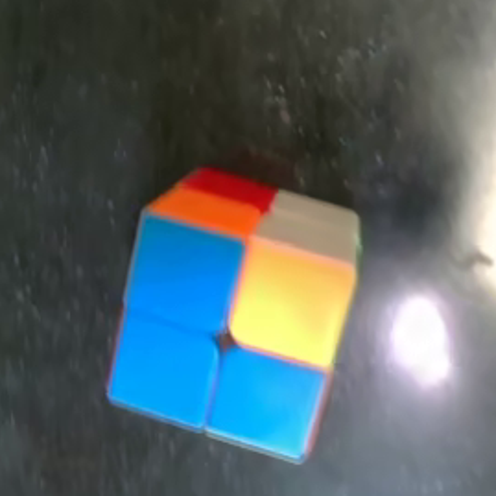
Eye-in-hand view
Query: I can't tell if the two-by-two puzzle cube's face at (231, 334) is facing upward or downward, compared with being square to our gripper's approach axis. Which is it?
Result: up
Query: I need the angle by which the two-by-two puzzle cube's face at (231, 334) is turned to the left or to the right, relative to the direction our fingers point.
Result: 7 deg left
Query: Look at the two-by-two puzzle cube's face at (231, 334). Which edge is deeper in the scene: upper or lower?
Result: lower
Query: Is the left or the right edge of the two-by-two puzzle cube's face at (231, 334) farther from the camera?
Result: left
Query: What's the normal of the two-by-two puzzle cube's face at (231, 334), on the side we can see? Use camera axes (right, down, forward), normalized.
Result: [-0.16, 0.26, -0.95]
